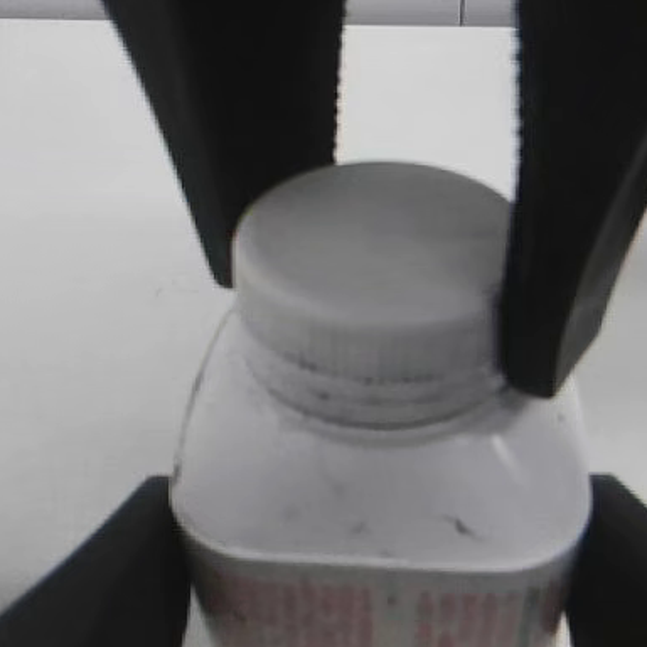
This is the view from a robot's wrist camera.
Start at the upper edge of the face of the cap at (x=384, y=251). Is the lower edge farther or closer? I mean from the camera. Closer.
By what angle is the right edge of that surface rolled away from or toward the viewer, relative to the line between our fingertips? 1 degree away from the viewer.
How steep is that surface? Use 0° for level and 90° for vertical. 12 degrees.
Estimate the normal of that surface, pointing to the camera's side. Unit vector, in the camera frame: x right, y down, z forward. (-0.01, -0.66, -0.75)
